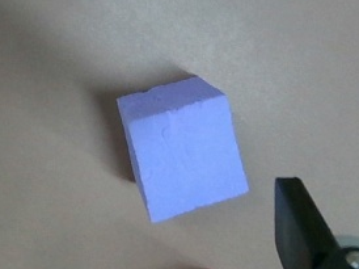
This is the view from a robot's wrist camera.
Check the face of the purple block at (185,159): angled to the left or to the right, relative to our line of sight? Right.
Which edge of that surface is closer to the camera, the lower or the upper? Upper.
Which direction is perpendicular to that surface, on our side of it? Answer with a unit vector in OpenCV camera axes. x=0.20, y=0.24, z=-0.95
